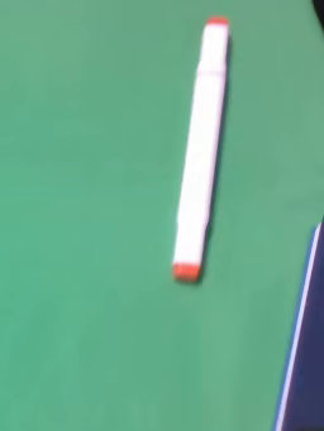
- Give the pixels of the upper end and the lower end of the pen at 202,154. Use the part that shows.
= 221,17 and 184,281
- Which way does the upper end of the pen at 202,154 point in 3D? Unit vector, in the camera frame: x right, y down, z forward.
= [0.11, -0.91, 0.39]
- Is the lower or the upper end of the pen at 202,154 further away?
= The upper end
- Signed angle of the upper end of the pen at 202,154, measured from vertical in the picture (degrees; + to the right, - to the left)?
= 8
